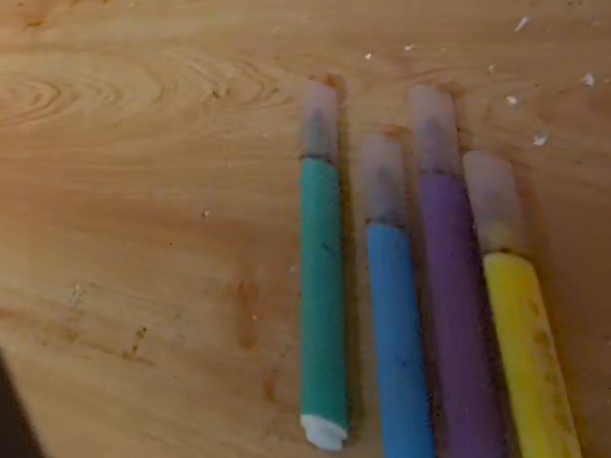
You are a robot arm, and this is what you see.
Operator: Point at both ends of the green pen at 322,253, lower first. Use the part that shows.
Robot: 325,450 and 319,81
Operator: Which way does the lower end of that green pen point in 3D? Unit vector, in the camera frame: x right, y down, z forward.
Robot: (-0.10, 0.90, -0.42)
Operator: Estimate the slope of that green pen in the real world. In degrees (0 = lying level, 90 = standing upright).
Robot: 1°
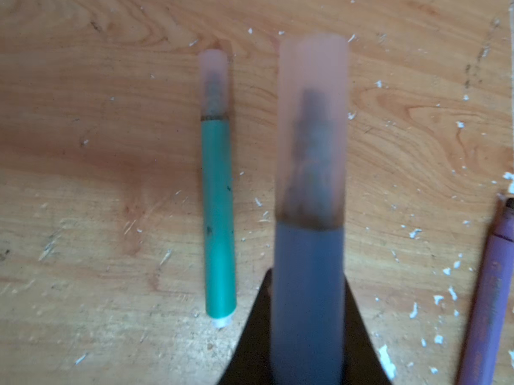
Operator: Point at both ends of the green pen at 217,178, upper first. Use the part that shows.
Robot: 213,49 and 221,327
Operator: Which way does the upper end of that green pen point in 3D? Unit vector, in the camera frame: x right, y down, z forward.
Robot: (-0.06, -0.99, -0.14)
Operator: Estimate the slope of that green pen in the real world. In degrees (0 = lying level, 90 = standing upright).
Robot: 0°
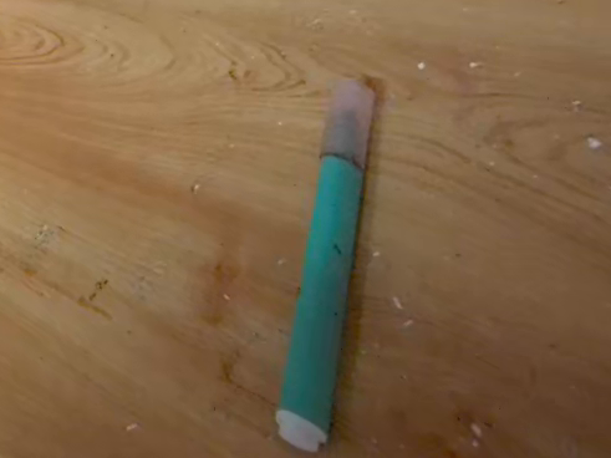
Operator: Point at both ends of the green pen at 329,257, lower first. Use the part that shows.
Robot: 299,448 and 355,82
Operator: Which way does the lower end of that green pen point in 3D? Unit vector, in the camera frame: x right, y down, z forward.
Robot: (-0.23, 0.88, -0.42)
